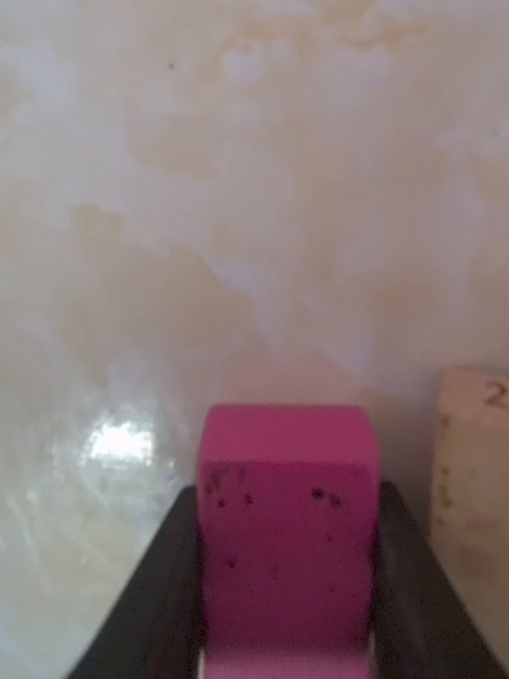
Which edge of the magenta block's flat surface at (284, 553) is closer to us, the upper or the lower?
upper

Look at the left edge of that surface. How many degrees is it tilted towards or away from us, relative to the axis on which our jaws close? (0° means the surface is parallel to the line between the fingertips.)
towards by 2 deg

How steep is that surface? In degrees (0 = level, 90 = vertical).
6 deg

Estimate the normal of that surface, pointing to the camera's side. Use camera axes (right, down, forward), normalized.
(-0.02, 0.31, -0.95)

